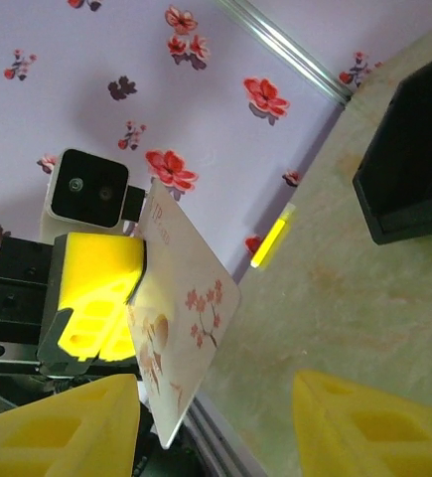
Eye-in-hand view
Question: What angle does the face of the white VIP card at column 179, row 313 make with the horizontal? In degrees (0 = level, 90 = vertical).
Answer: 26 degrees

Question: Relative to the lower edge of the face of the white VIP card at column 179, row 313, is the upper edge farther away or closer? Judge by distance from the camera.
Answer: Farther away

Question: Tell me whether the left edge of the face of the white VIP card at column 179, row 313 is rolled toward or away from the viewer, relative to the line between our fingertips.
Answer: Away

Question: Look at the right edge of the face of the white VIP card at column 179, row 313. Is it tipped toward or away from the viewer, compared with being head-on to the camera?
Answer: Toward

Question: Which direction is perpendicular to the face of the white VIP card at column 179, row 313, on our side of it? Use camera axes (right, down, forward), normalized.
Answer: [-0.84, -0.22, -0.49]

